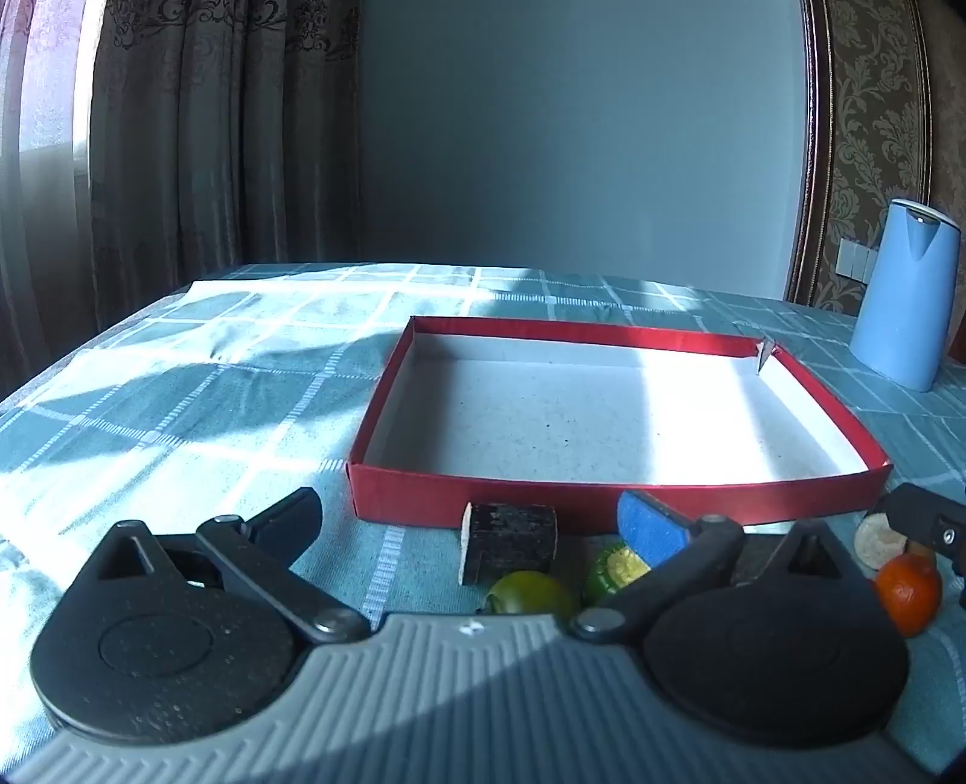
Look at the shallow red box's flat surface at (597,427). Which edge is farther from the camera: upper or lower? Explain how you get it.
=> Normal (right, down, forward): x=0.06, y=-0.86, z=-0.51
Result: the upper edge
